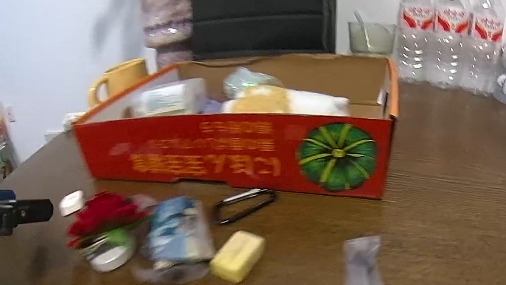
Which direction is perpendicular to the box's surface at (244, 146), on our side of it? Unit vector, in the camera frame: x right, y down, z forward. x=-0.34, y=0.49, z=-0.81
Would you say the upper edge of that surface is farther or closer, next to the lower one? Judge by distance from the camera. Closer
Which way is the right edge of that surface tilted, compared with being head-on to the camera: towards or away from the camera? Towards
